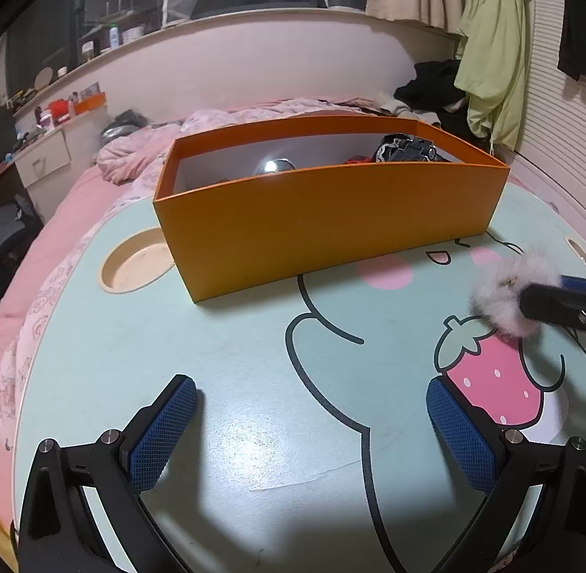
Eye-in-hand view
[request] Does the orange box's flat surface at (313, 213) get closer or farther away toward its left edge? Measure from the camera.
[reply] closer
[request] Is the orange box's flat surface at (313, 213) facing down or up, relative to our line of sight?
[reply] down
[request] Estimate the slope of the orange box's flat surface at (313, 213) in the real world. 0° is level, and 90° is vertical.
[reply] 89 deg
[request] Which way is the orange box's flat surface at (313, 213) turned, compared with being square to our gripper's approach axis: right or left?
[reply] right
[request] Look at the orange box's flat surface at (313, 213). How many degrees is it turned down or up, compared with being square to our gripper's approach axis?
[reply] down by 34 deg
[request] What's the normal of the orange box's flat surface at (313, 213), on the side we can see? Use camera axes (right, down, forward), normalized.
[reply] [0.30, 0.69, -0.66]
